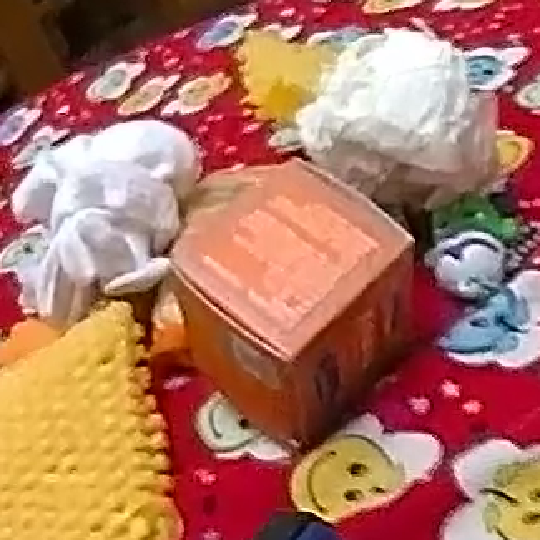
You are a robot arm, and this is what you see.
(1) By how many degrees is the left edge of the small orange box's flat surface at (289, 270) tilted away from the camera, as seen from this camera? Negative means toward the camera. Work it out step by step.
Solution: Normal (right, down, forward): [-0.10, -0.60, -0.79]
Result: 6
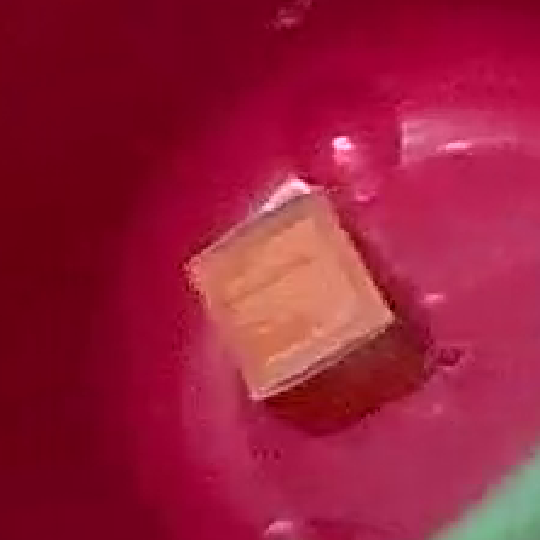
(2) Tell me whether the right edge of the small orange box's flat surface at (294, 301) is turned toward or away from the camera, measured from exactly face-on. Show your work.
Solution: Normal (right, down, forward): [-0.23, -0.20, -0.95]
Result: Toward.
